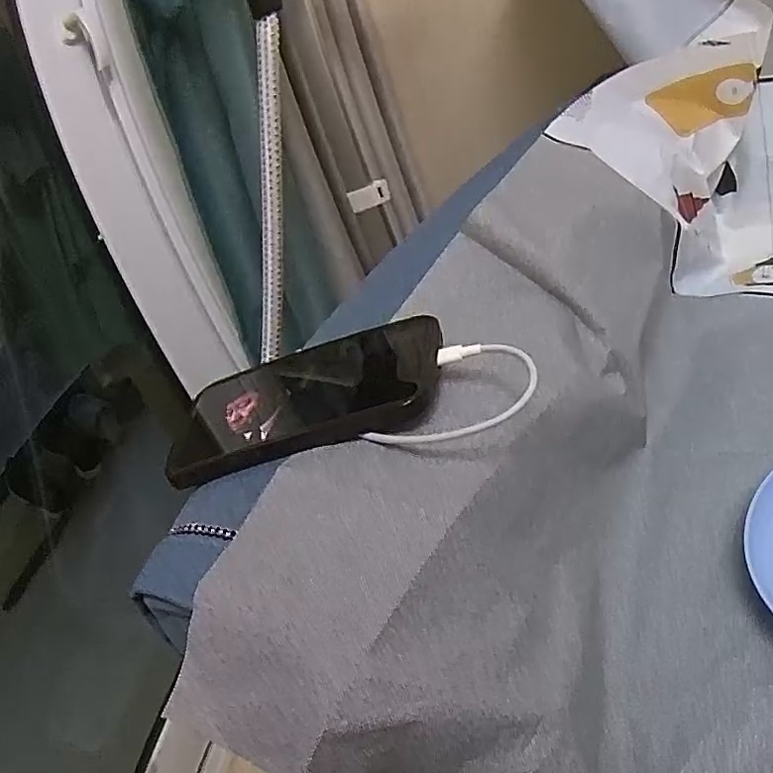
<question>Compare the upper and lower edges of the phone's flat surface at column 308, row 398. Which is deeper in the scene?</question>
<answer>The upper edge</answer>
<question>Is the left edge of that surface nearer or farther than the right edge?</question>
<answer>Farther</answer>
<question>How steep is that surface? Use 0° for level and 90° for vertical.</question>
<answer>6°</answer>
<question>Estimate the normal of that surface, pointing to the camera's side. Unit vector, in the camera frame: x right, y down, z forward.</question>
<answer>(-0.36, -0.75, -0.55)</answer>
